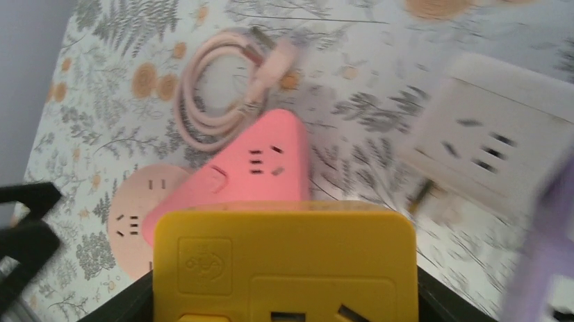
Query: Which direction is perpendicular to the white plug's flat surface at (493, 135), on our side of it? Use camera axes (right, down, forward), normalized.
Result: (-0.46, -0.11, -0.88)
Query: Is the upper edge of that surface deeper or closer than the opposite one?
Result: Deeper
